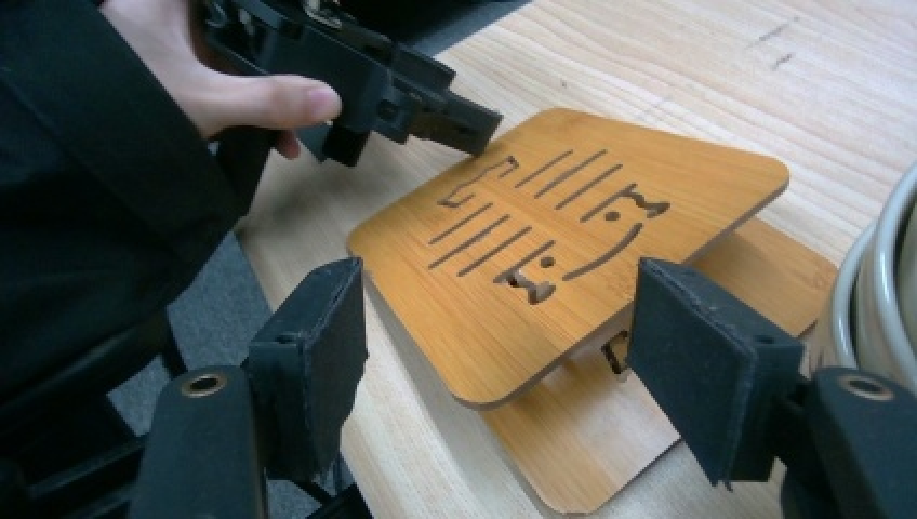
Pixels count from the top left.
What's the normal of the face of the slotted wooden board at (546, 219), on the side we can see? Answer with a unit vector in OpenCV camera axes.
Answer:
(-0.34, -0.70, -0.63)
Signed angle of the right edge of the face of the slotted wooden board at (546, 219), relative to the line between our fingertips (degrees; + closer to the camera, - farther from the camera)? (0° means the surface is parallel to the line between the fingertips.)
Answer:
21
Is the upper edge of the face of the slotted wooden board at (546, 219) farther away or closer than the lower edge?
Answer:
farther away
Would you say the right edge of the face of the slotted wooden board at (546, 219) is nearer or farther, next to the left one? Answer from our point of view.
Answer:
nearer
